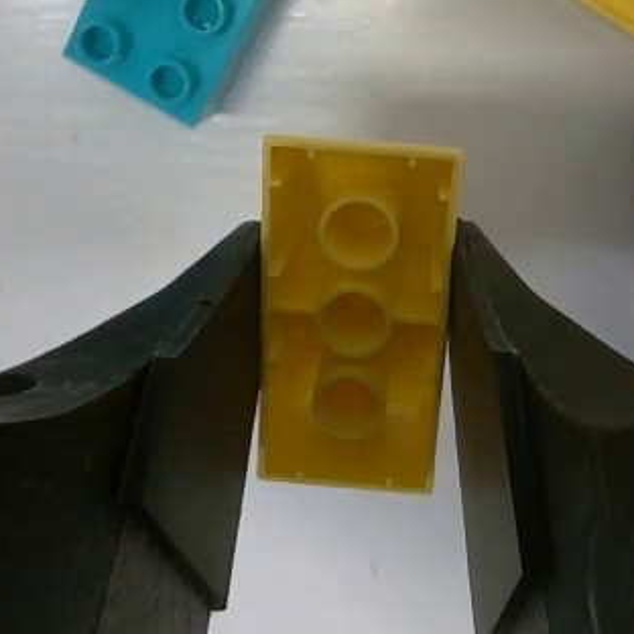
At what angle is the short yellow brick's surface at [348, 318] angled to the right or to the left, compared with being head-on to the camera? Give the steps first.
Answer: Normal (right, down, forward): x=-0.08, y=0.34, z=-0.94
Result: to the left by 2°
